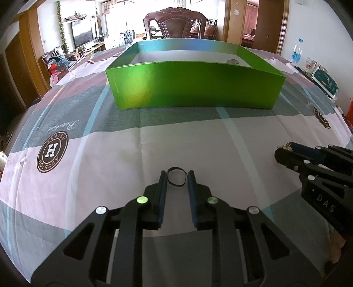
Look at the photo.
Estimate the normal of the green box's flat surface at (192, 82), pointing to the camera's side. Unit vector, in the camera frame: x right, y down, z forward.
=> [0.04, 0.81, -0.59]
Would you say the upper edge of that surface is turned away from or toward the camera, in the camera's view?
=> Toward.
